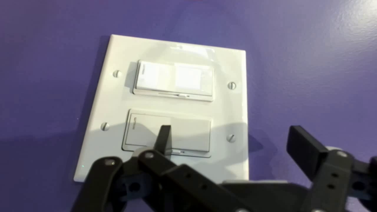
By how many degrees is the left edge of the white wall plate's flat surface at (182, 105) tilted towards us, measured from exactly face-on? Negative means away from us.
2
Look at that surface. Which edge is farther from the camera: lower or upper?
the upper edge
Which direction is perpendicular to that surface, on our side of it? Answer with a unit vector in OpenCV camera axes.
[0.06, -0.37, -0.93]
